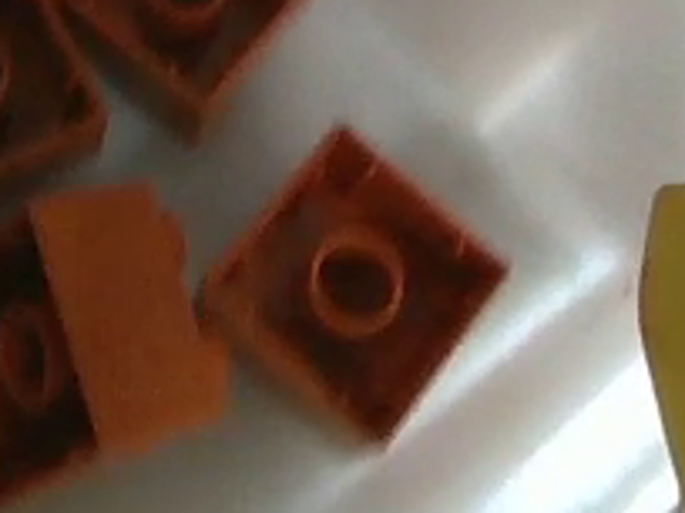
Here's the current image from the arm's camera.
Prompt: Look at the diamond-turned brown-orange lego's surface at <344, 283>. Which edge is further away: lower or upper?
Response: upper

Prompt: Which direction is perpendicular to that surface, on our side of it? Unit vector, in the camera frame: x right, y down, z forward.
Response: x=0.15, y=-0.23, z=-0.96

